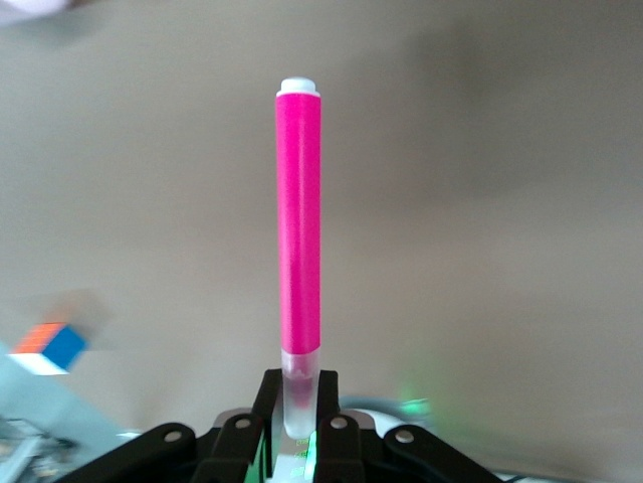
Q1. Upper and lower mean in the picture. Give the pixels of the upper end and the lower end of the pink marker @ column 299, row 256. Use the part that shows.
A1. column 295, row 78 and column 303, row 438

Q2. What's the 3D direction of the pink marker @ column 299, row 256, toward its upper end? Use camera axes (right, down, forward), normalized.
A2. x=-0.01, y=-0.97, z=-0.22

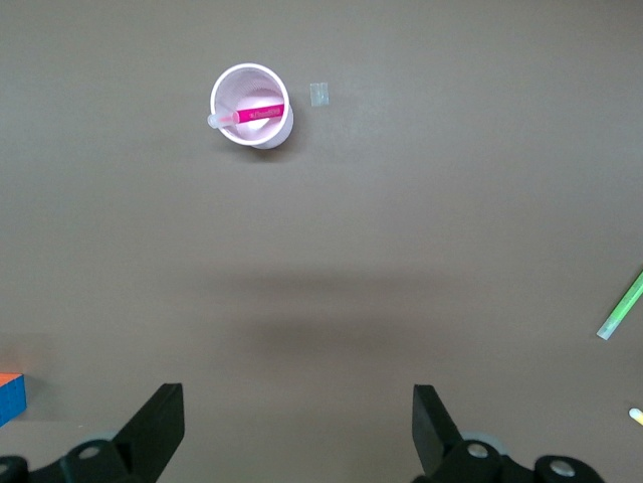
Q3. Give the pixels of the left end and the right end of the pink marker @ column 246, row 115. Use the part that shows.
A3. column 208, row 122 and column 284, row 109

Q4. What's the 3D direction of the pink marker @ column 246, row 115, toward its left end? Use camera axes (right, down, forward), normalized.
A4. x=-0.64, y=0.35, z=-0.69

